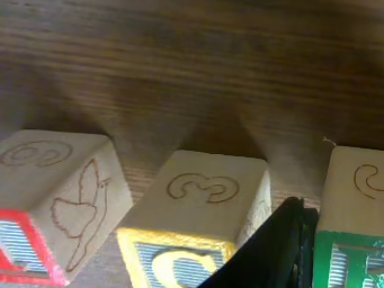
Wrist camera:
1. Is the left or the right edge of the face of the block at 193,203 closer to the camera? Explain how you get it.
Normal (right, down, forward): x=-0.12, y=-0.79, z=-0.60
Result: Right
